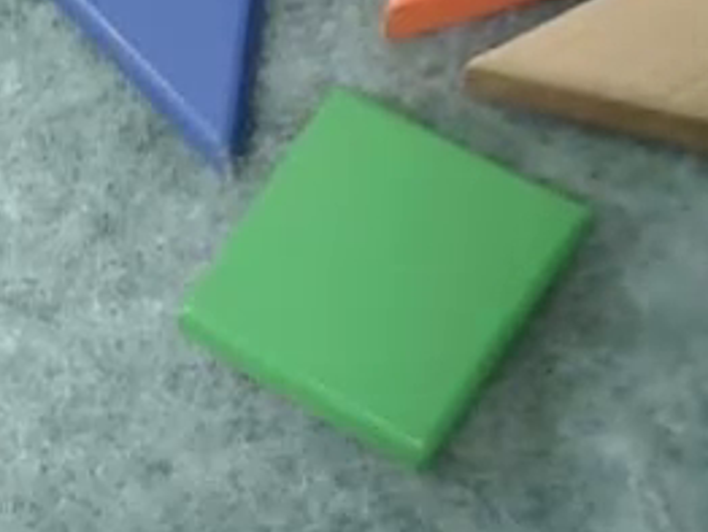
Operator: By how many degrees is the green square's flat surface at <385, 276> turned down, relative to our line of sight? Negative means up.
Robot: -23
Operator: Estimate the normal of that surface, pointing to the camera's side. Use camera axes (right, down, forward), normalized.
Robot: x=-0.03, y=-0.40, z=-0.91
